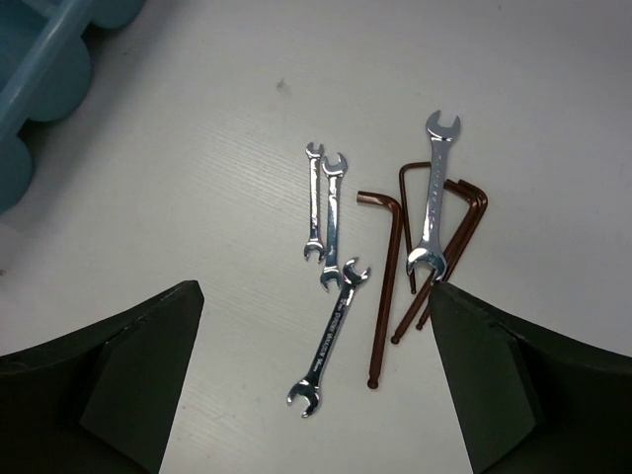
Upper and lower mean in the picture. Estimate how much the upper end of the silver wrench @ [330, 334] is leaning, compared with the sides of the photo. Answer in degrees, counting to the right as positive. 22
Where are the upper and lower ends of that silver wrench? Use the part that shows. [360, 259] and [298, 415]
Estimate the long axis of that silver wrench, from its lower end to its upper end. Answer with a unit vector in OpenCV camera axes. (0.38, -0.91, 0.13)
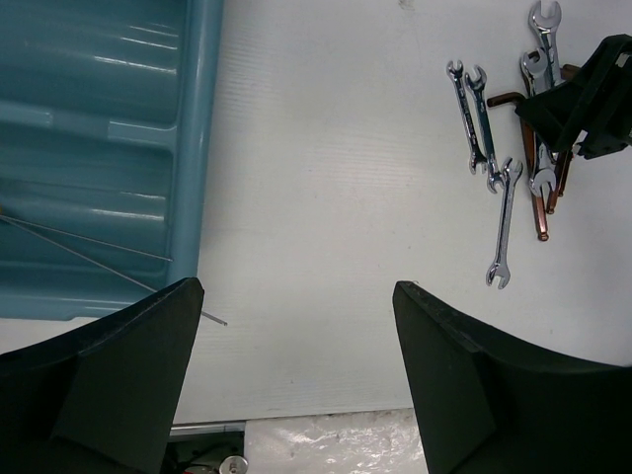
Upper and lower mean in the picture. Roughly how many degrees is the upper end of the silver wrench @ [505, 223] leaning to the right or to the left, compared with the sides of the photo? Right by 7 degrees.
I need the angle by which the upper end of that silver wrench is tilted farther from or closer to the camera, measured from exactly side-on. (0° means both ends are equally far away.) Closer by 5 degrees.
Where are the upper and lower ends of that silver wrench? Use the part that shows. [513, 157] and [496, 288]
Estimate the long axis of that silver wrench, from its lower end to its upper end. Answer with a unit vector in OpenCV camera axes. (0.05, -0.99, -0.14)
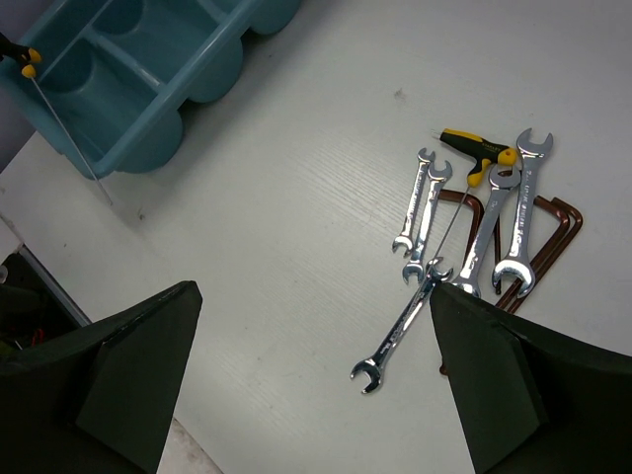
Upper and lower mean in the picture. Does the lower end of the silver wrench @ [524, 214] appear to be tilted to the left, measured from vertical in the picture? Yep.
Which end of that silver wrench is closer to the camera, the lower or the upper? Lower.
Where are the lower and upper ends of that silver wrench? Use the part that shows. [511, 296] and [536, 128]
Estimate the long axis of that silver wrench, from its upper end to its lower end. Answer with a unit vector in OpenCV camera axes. (-0.27, 0.93, -0.24)
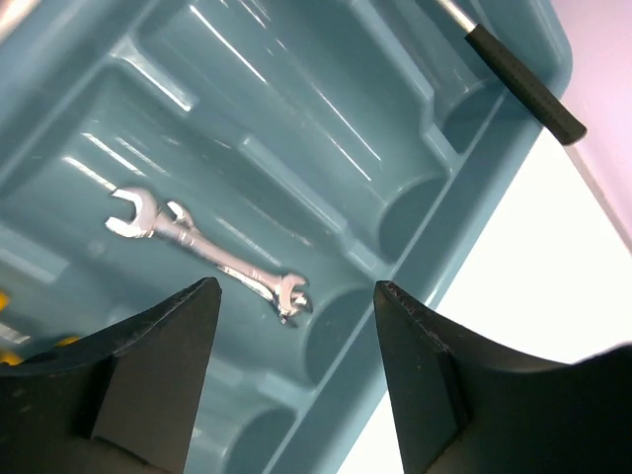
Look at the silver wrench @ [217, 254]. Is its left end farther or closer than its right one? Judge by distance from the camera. Closer.
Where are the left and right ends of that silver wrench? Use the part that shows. [111, 194] and [312, 308]
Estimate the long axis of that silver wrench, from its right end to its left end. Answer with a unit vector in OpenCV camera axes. (-0.73, -0.50, -0.46)
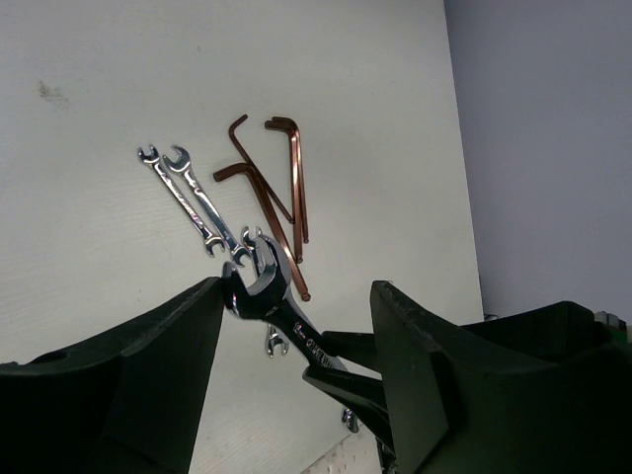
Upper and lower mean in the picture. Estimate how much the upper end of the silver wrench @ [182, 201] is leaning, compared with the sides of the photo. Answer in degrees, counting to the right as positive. -36
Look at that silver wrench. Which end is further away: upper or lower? Lower.
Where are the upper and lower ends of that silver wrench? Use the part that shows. [142, 146] and [220, 252]
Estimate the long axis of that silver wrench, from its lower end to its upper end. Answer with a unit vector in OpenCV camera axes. (-0.47, -0.79, -0.40)
